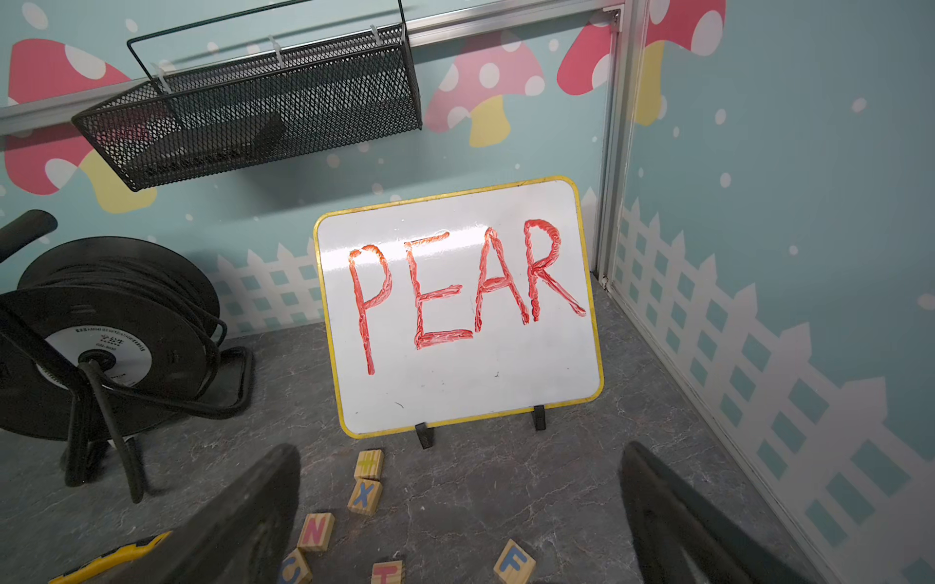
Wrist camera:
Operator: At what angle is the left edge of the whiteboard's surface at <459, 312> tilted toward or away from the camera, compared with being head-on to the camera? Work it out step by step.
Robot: Normal (right, down, forward): x=0.04, y=0.04, z=-1.00
Result: 1 degree toward
